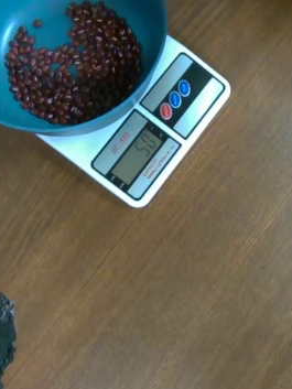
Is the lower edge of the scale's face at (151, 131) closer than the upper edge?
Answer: yes
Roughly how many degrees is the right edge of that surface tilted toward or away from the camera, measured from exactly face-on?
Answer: 3 degrees away from the camera
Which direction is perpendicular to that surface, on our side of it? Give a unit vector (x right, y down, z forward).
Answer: [0.03, -0.09, -1.00]
